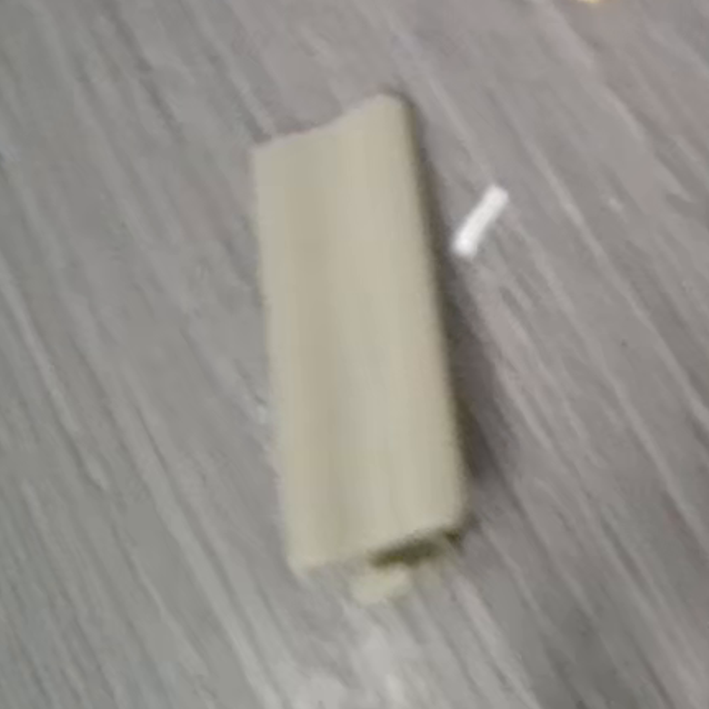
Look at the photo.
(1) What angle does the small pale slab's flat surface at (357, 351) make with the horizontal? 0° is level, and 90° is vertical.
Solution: 4 degrees
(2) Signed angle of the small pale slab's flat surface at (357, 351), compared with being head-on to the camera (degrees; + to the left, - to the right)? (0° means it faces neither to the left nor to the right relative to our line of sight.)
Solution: 34
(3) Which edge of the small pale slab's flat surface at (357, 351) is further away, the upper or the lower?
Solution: Upper
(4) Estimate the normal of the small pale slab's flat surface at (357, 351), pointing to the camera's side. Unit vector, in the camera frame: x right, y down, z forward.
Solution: (-0.55, -0.19, -0.81)
